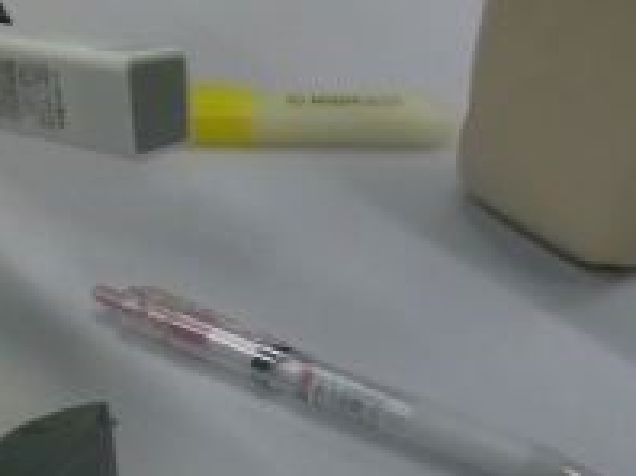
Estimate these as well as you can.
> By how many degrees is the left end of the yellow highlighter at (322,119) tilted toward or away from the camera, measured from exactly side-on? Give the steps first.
Ends: left (190,117); right (452,122)
Axis, right to left (right, down, forward): x=-1.00, y=0.01, z=-0.10
Result: toward by 6 degrees
